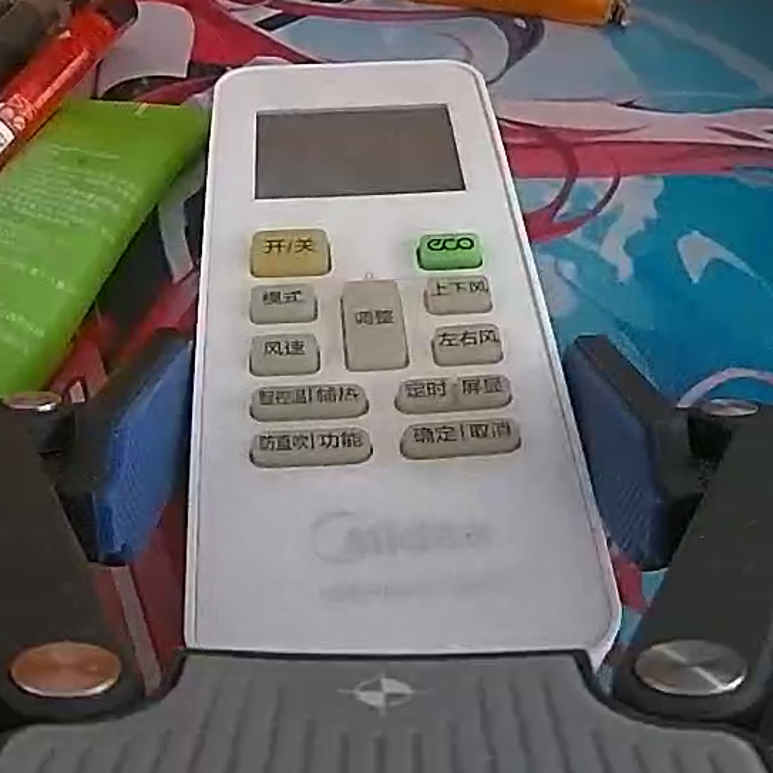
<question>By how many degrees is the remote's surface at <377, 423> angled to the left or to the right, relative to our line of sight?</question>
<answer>2 degrees to the left</answer>
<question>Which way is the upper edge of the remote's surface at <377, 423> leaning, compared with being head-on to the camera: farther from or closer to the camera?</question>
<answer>farther from the camera</answer>
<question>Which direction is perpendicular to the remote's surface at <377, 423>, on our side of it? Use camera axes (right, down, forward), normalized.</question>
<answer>x=-0.02, y=-0.68, z=-0.73</answer>
